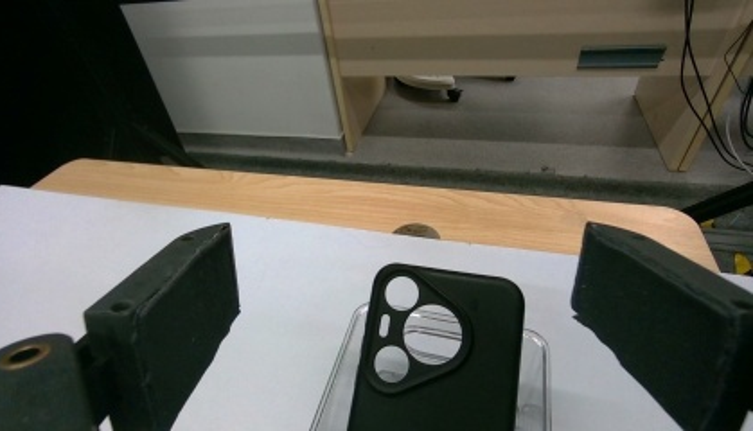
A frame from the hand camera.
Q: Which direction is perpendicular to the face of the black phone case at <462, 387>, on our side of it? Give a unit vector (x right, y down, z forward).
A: [-0.24, -0.32, -0.92]
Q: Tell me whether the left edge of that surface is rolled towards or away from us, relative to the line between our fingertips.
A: Away
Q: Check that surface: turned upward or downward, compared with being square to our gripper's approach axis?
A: Up
